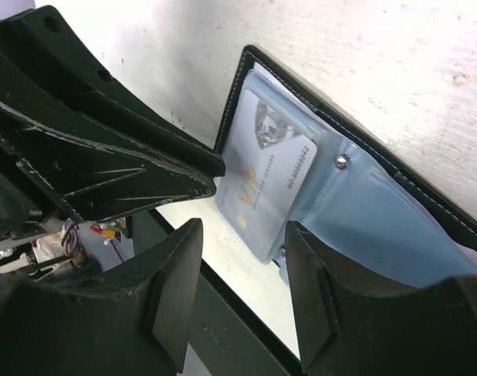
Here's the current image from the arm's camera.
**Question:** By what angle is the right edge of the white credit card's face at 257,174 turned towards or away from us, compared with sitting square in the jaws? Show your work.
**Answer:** Normal (right, down, forward): [-0.79, 0.27, -0.56]
Line between the fingertips: [1.00, 0.00, -0.03]
Result: Towards us by 50 degrees

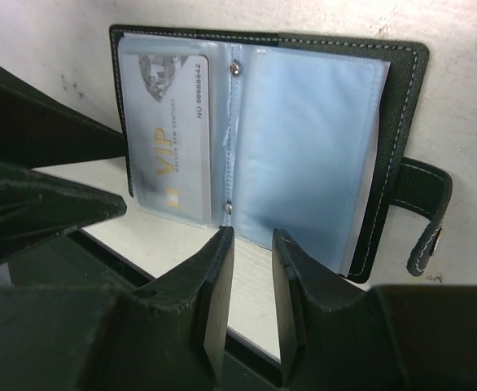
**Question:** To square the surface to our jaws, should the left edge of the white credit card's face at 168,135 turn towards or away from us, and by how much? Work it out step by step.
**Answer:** Normal (right, down, forward): [-0.47, 0.33, -0.82]
Line between the fingertips: [1.00, 0.00, -0.06]
Result: Turn it towards us by 25 degrees

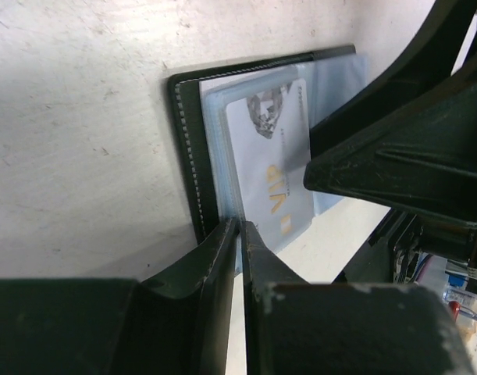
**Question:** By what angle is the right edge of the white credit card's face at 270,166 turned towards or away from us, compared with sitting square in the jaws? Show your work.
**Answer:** Normal (right, down, forward): [0.69, 0.17, -0.71]
Line between the fingertips: [1.00, 0.01, -0.05]
Result: Away from us by 46 degrees

